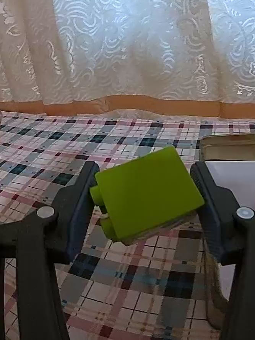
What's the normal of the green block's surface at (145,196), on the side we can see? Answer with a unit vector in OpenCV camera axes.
(-0.07, -0.47, -0.88)
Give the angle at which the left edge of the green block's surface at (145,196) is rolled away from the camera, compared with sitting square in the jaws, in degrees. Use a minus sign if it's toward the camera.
1
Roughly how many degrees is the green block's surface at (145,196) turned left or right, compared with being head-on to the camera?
0 degrees
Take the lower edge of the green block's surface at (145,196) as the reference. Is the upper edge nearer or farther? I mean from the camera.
Farther
